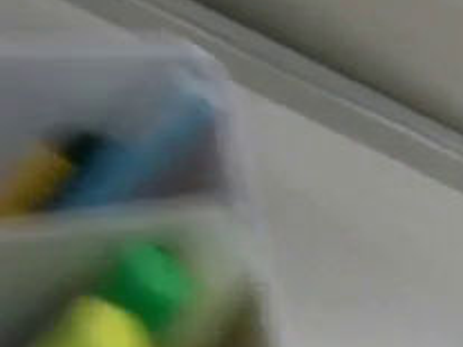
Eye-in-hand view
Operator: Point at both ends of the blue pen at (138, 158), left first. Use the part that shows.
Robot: (59, 216) and (213, 104)
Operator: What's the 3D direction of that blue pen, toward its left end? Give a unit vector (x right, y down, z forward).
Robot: x=-0.65, y=0.52, z=0.56
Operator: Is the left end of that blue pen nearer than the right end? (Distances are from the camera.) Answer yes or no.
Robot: no
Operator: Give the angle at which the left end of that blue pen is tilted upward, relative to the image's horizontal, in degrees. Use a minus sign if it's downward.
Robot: -36
